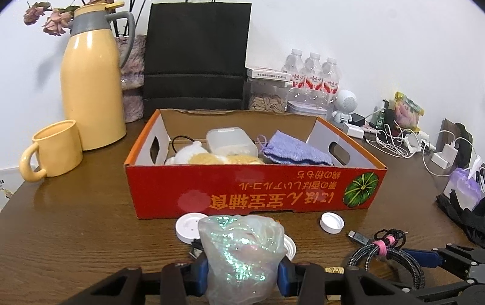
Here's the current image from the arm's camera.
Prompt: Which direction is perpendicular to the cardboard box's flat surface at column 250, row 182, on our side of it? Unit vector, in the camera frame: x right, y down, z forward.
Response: (0.18, 0.46, -0.87)

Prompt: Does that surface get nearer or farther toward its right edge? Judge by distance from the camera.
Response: farther

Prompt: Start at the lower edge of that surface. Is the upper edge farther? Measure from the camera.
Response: no

